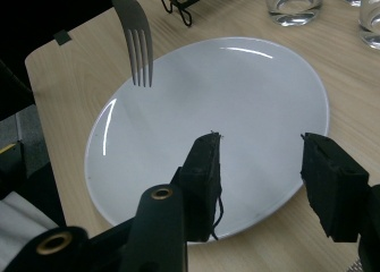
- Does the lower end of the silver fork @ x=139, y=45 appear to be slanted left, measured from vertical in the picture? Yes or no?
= no
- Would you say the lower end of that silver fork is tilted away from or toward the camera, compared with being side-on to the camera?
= away
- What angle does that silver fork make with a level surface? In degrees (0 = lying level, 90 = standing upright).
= 64°
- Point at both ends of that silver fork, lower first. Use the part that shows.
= x=146, y=86 and x=130, y=0
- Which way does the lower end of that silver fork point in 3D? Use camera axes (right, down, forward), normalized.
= x=0.08, y=0.84, z=0.53
